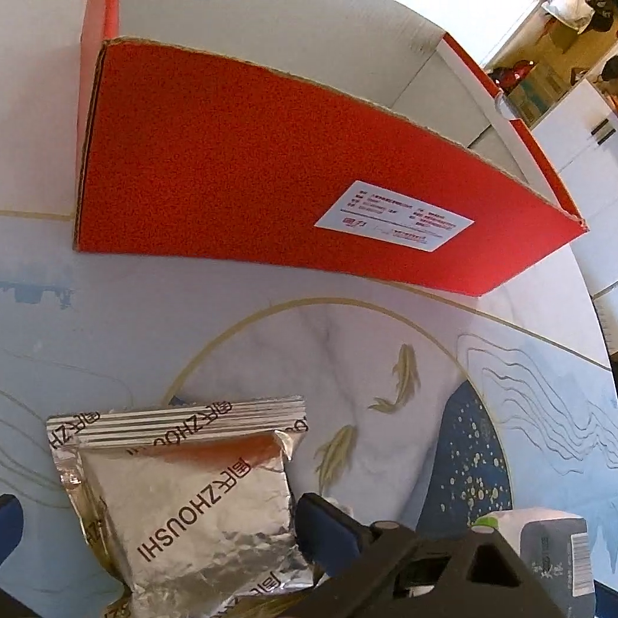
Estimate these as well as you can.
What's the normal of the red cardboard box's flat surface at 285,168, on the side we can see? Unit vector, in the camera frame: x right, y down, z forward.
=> (0.17, 0.92, -0.36)
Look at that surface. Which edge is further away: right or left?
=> Right.
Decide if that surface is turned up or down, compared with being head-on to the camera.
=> Down.
